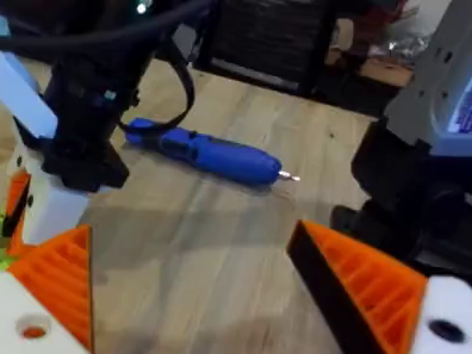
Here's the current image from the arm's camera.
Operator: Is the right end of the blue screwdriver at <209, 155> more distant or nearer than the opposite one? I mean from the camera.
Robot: nearer
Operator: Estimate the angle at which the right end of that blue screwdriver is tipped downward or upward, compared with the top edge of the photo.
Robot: 15 degrees downward
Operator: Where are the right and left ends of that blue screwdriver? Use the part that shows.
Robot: <299, 178> and <127, 133>
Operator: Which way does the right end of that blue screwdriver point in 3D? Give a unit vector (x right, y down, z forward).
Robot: (0.95, 0.29, -0.07)
